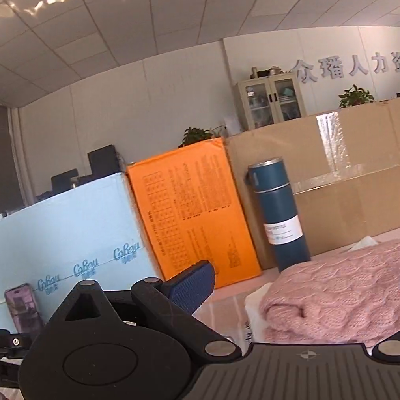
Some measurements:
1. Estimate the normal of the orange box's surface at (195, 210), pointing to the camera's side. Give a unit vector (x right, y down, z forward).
[-0.11, 0.14, -0.98]
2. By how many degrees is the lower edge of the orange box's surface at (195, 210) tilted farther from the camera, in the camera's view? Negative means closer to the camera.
10
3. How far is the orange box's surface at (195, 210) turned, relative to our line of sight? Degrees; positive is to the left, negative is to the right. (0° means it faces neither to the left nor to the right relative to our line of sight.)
7
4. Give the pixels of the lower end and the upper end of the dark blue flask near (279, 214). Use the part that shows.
(293, 267) and (266, 160)
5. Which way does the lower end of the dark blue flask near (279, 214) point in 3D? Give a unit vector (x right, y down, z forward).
[0.28, 0.95, 0.13]
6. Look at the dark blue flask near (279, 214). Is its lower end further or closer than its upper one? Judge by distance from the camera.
further
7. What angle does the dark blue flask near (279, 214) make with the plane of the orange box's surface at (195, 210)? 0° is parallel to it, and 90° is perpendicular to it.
2°
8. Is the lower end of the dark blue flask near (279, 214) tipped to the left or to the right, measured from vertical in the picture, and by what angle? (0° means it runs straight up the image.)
15° right
